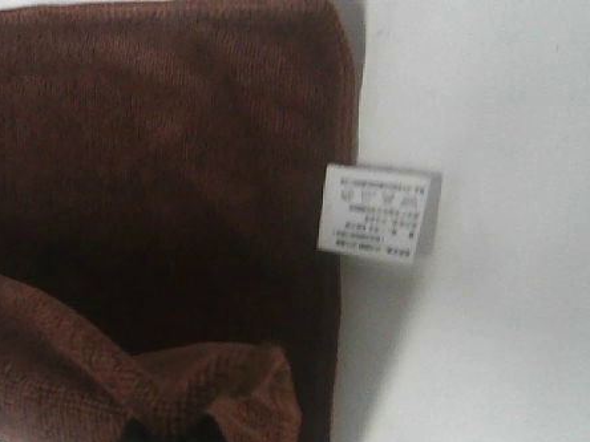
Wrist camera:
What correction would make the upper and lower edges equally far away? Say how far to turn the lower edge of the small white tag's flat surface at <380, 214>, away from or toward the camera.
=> Turn it 3° toward the camera.
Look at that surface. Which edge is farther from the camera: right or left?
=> Left.
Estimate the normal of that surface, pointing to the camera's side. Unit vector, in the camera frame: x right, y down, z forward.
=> x=-0.27, y=0.06, z=-0.96
